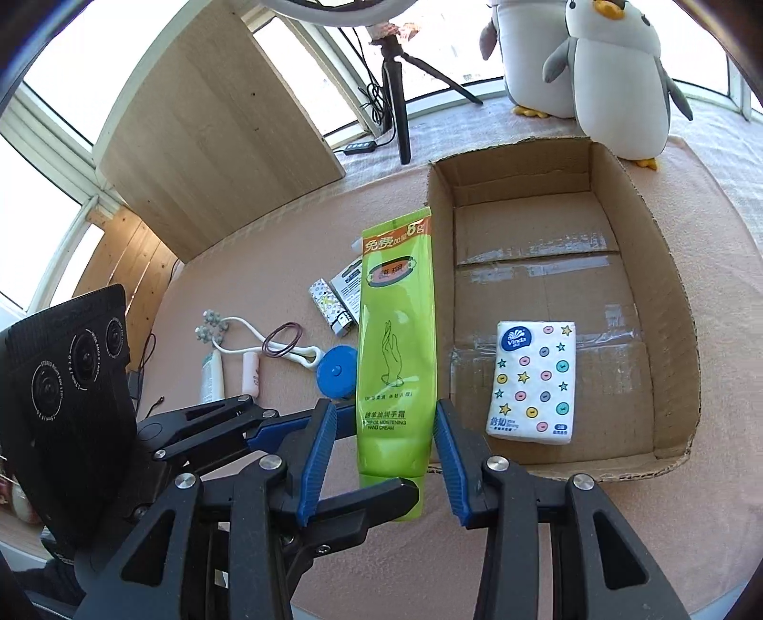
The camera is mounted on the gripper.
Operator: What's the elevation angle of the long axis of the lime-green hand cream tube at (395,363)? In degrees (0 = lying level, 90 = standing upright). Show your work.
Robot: Ends: lower (389,518); upper (398,206)
Axis, upper to lower (right, down, forward): x=-0.04, y=0.92, z=-0.40
Up: x=-0.47, y=-0.45, z=-0.76
Result: 5°
